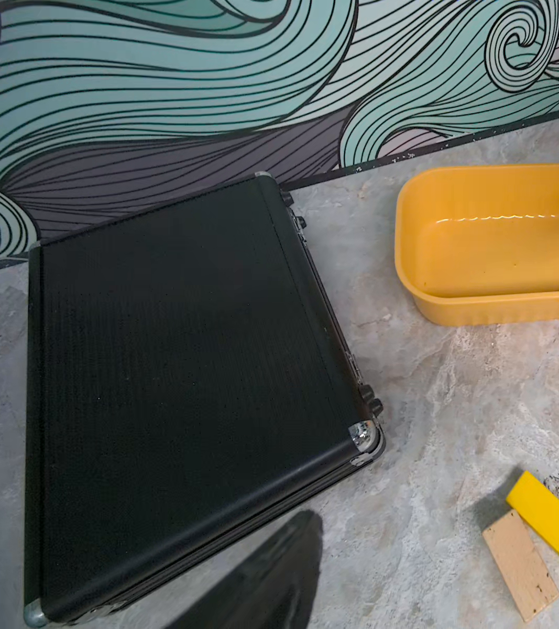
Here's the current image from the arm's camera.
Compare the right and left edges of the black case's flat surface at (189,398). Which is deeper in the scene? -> left
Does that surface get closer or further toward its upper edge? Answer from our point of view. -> further
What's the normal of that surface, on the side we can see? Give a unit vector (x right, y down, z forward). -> [-0.40, -0.50, -0.77]
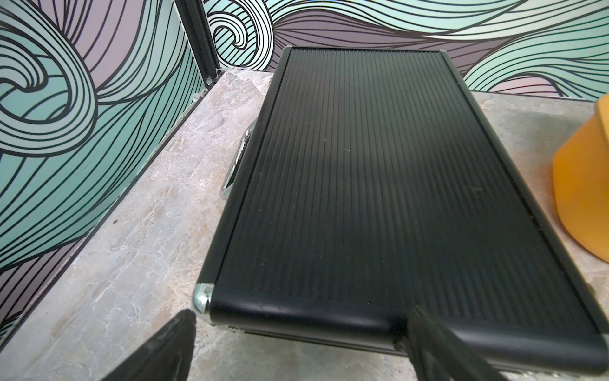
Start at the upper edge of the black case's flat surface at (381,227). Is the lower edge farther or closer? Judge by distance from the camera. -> closer
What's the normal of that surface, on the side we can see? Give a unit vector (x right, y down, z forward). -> [0.00, -0.61, -0.80]
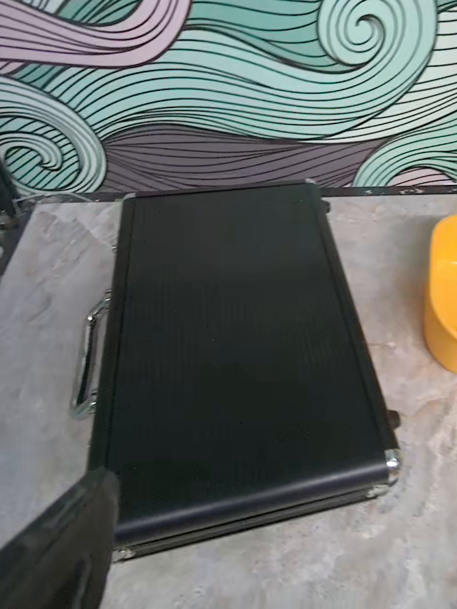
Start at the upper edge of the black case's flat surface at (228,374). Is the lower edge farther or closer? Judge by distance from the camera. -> closer
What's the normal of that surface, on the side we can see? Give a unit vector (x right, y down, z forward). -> [-0.08, -0.58, -0.81]
